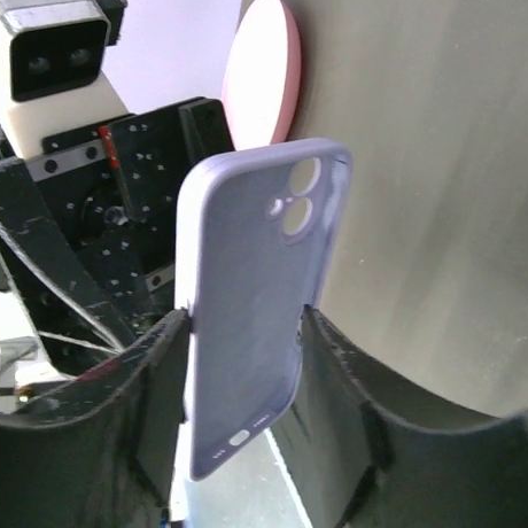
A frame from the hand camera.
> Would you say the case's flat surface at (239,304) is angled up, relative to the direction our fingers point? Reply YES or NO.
YES
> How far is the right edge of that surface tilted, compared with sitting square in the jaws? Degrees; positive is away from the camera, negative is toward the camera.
43
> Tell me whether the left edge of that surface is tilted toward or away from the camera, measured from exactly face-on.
Toward the camera
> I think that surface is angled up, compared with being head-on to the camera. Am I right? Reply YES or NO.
NO
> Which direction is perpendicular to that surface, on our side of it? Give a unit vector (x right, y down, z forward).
[0.70, 0.43, -0.57]
